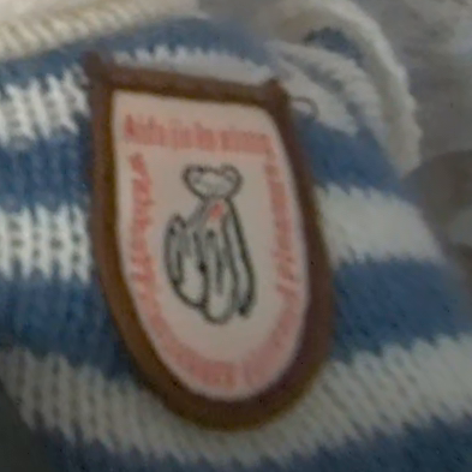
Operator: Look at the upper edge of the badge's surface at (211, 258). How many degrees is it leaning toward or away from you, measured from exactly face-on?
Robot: 3 deg away.
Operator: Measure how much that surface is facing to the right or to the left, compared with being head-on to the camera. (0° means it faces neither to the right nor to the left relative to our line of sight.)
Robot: 29 deg right.
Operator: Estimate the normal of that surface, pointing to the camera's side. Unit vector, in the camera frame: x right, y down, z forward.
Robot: x=0.50, y=-0.07, z=-0.86
